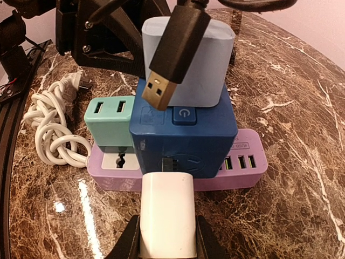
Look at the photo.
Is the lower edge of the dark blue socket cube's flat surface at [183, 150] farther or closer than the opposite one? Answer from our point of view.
farther
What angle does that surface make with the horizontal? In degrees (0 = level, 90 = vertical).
89°
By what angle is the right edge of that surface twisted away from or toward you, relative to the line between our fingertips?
toward me by 1°
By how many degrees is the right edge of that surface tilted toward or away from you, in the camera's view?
away from me by 3°
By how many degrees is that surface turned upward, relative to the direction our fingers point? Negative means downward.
-26
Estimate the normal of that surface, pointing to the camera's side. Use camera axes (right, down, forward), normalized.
[0.00, 0.78, -0.62]
